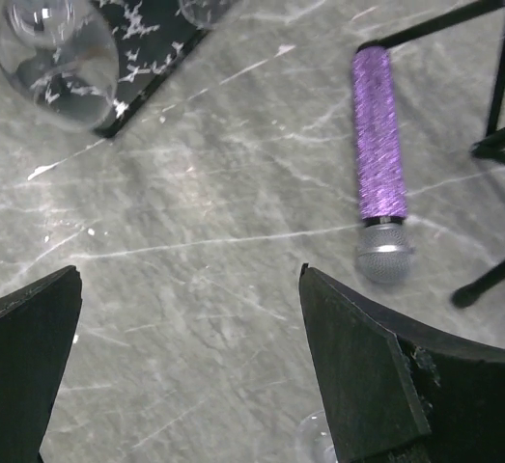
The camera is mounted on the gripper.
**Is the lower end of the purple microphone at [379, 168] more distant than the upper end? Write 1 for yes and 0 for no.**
0

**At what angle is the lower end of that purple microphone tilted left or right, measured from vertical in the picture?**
right by 4 deg

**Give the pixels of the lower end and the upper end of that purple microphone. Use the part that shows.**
[386, 283] and [370, 46]

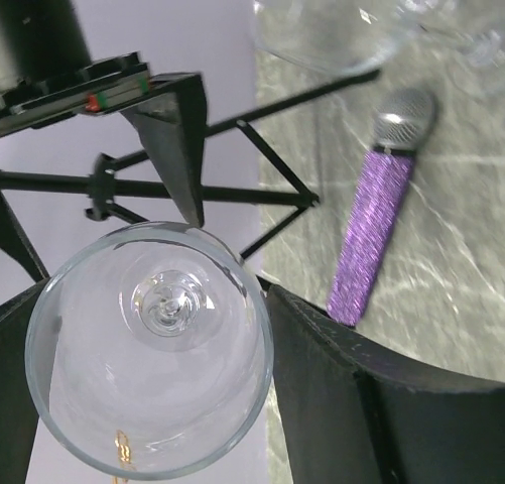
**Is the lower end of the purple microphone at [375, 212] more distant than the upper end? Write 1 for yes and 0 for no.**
1

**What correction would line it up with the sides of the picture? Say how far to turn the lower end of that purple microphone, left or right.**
turn it right by 17 deg

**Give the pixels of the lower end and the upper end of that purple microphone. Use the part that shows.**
[340, 323] and [413, 88]

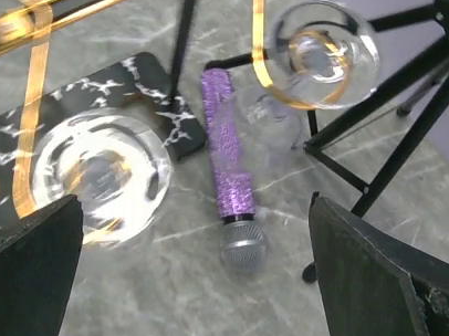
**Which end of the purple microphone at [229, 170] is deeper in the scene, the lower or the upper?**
upper

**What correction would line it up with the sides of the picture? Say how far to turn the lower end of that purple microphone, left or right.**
turn it left by 11 deg

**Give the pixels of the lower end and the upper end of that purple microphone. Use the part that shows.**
[249, 273] and [209, 69]

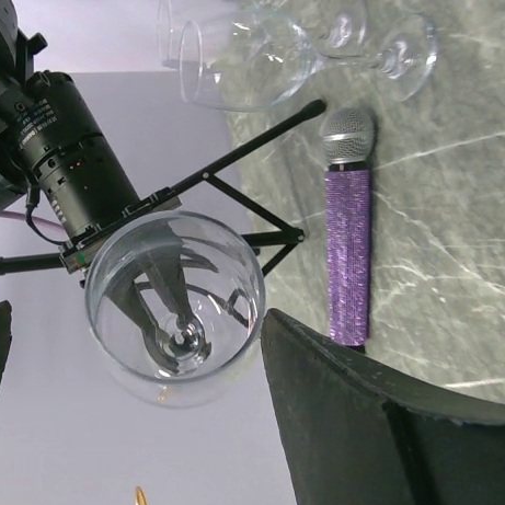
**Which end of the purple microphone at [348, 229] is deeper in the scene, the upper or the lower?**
lower

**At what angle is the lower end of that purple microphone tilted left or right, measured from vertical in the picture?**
left by 1 deg

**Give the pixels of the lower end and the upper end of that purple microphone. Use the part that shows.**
[346, 345] and [349, 108]

